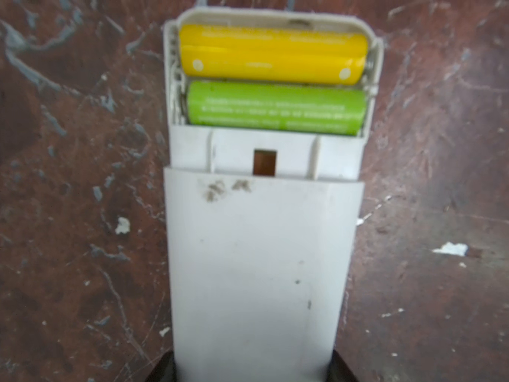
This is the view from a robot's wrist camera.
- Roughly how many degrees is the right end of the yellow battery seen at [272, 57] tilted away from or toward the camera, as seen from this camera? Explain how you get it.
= Ends: right [364, 66]; left [180, 48]
Axis, left to right (right, down, forward): (1.00, 0.08, 0.01)
Result: Away from the camera by 2°.
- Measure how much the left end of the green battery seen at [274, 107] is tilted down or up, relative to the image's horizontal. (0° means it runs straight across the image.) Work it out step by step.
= Ends: left [187, 99]; right [365, 115]
Result: Up by 5°.
